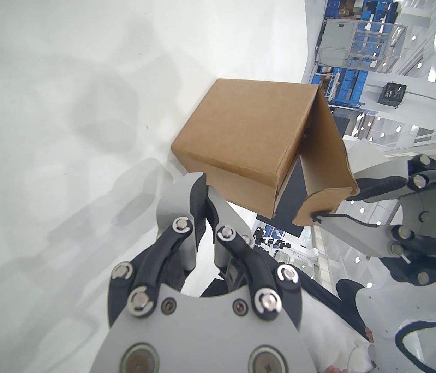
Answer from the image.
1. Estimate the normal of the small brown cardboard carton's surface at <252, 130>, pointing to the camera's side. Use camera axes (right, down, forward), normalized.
[-0.19, -0.43, -0.89]
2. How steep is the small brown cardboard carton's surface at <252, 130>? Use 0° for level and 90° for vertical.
86°
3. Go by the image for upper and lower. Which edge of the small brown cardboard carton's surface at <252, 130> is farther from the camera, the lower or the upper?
the upper edge
